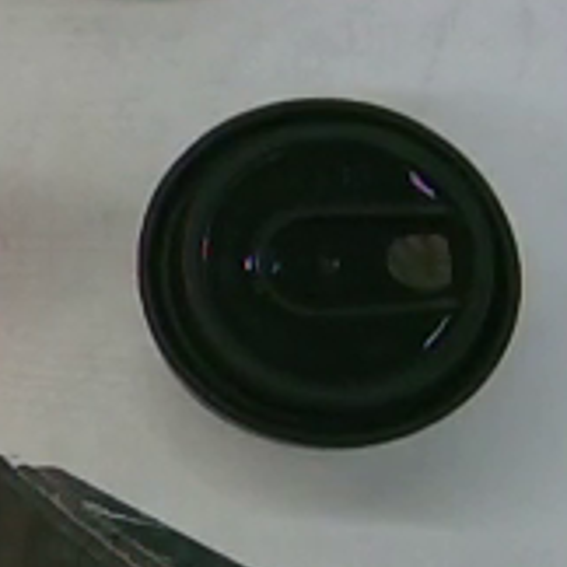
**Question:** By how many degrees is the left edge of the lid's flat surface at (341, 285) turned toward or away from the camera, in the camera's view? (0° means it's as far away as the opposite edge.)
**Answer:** toward the camera by 8°

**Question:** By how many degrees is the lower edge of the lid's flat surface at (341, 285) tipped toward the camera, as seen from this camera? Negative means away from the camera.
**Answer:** 9

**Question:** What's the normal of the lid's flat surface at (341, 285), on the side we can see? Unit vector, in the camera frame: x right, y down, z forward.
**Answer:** [0.10, -0.15, -0.98]

